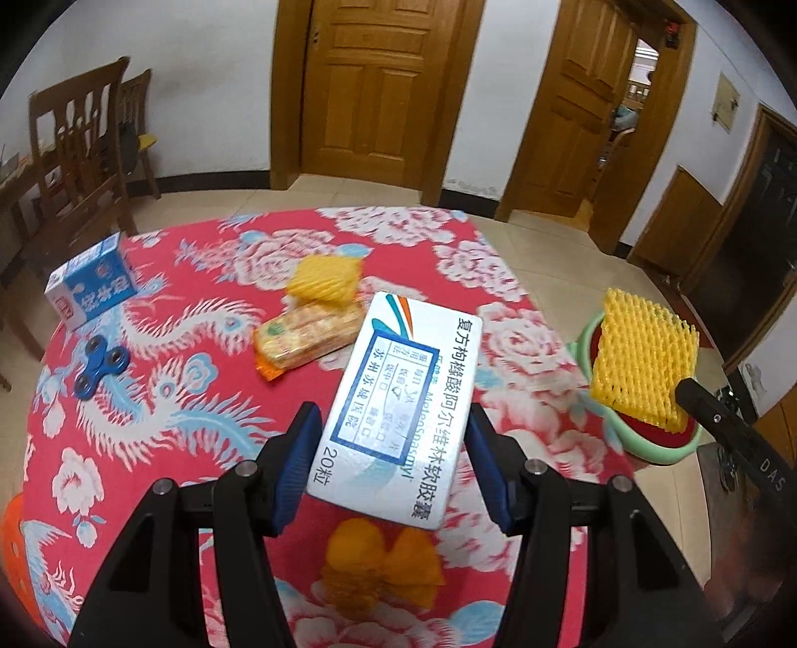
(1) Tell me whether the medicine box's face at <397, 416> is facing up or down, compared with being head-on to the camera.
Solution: up
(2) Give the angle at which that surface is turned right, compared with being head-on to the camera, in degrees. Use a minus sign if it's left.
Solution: 3
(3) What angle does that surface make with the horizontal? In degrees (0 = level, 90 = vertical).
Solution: 13°
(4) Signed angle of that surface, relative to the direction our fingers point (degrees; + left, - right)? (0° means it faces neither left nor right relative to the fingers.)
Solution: -2
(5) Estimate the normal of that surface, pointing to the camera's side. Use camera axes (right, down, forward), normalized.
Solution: [0.05, -0.49, -0.87]
